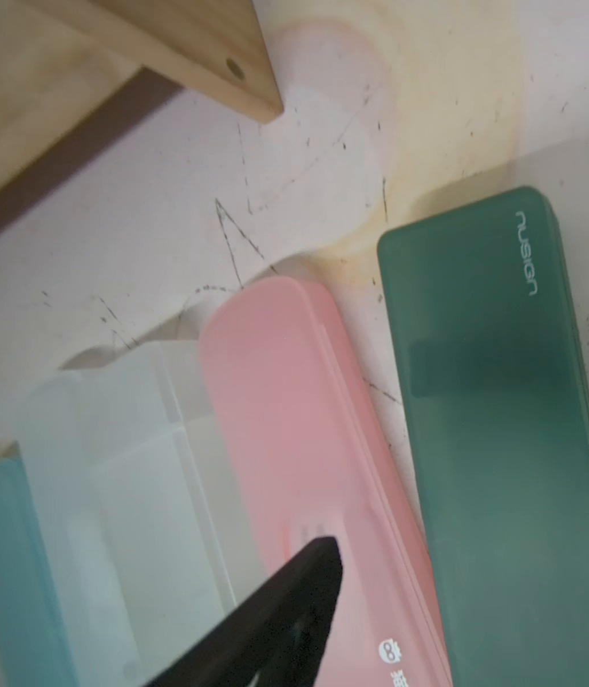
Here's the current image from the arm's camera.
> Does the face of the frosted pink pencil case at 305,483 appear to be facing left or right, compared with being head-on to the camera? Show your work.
Normal (right, down, forward): [-0.74, 0.07, -0.67]
Result: left
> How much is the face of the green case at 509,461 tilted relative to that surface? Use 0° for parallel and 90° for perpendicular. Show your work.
Normal (right, down, forward): [-0.75, 0.08, -0.65]
Other normal: [-0.74, 0.07, -0.67]
Result: 1°
